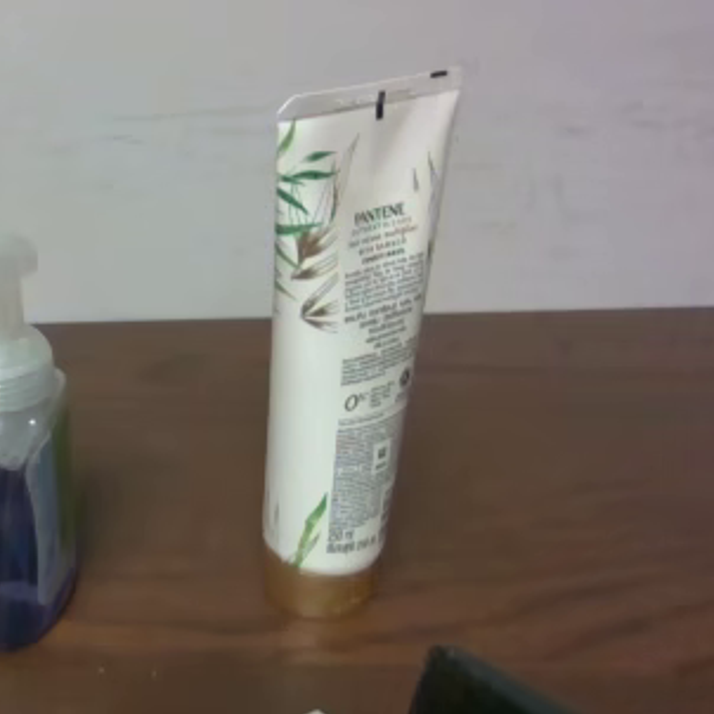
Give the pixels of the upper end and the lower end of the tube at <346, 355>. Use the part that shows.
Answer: <374, 73> and <318, 618>
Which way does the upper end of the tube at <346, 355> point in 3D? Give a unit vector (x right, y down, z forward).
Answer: x=0.08, y=-0.92, z=-0.38
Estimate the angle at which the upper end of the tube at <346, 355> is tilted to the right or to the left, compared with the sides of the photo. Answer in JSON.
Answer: {"direction": "right", "degrees": 6}
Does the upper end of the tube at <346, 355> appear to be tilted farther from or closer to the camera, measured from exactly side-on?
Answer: closer
